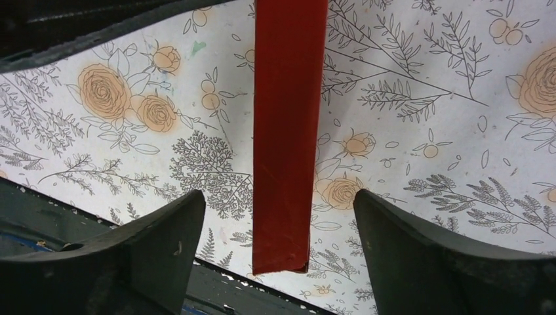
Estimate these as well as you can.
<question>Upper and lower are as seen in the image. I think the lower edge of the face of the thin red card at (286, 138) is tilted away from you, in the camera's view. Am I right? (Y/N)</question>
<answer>Y</answer>
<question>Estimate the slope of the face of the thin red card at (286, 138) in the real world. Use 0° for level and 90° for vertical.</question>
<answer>8 degrees.</answer>
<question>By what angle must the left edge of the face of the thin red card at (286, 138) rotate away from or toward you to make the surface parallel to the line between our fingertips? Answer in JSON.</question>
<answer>{"turn": "toward", "degrees": 2}</answer>
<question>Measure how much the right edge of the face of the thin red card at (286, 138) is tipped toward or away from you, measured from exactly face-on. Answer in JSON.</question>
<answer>{"direction": "toward", "degrees": 2}</answer>
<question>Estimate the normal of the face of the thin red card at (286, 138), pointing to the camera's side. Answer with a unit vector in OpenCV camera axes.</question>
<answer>x=-0.06, y=0.27, z=-0.96</answer>
